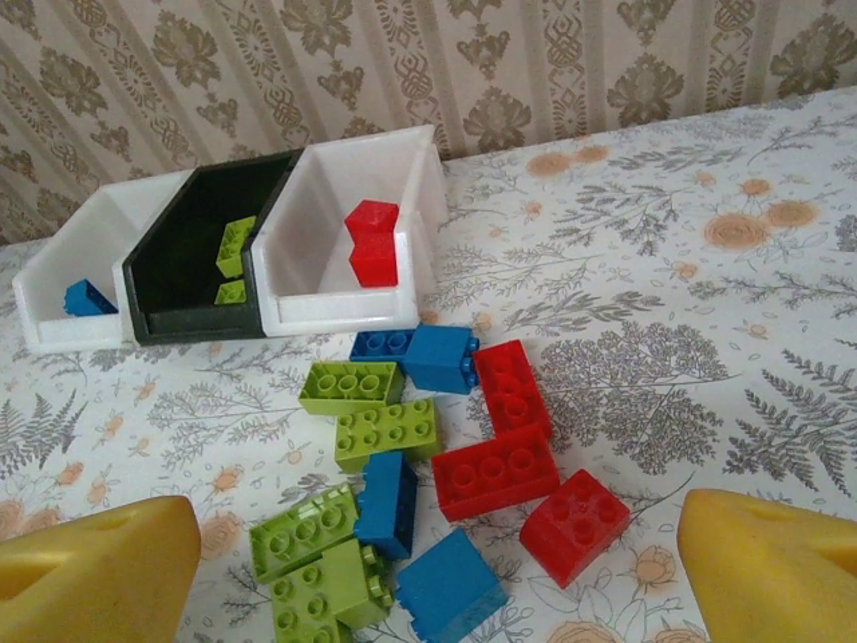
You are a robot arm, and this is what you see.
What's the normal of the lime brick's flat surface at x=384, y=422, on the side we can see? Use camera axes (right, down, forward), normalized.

[-0.25, -0.65, -0.72]

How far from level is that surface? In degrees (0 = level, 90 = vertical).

1°.

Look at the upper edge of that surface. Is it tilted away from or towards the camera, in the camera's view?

Away.

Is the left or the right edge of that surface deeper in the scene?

Left.

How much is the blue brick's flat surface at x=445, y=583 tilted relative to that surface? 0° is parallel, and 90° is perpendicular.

2°.

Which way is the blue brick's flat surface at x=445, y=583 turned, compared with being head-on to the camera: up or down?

Up.

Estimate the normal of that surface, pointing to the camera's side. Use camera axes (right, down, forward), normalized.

[-0.26, -0.62, -0.74]

